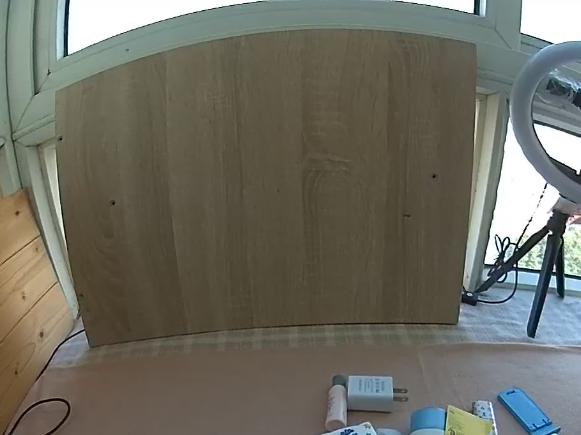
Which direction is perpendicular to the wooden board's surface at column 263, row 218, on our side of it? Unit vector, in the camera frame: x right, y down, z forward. [-0.07, 0.09, -0.99]
